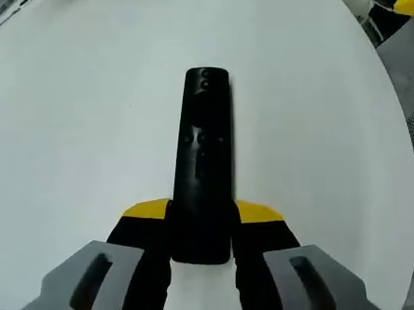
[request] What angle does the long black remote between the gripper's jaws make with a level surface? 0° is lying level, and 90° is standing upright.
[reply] 4°
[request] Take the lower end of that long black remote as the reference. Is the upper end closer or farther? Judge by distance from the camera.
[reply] farther
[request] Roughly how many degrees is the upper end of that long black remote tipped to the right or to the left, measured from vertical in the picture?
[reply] right by 3°
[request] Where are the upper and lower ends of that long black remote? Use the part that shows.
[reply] (209, 68) and (199, 264)
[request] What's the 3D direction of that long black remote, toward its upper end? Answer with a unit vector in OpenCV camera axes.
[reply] (0.05, -0.97, 0.23)
